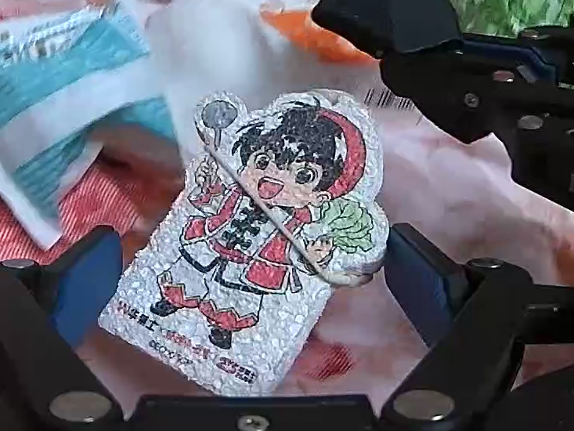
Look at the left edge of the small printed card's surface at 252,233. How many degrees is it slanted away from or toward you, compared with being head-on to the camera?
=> 6° away from me
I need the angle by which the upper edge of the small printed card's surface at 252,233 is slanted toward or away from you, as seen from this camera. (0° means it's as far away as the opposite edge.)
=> 20° away from me
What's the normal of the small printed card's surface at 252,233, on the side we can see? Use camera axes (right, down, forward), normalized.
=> x=-0.05, y=-0.36, z=-0.93
